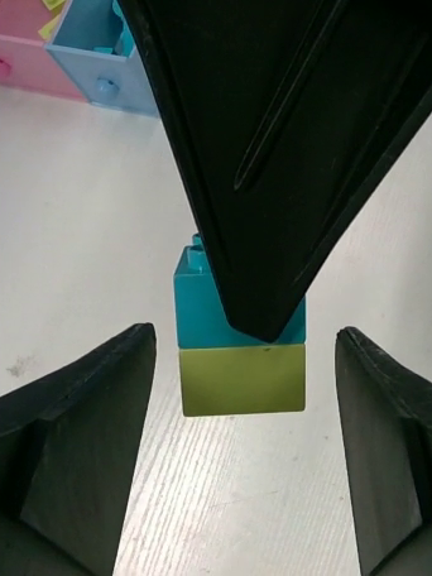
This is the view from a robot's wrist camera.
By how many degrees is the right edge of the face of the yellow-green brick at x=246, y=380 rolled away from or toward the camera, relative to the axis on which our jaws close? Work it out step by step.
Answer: Normal (right, down, forward): [-0.05, 0.32, -0.95]
Line between the fingertips: [1.00, 0.00, -0.09]
Result: away by 2°
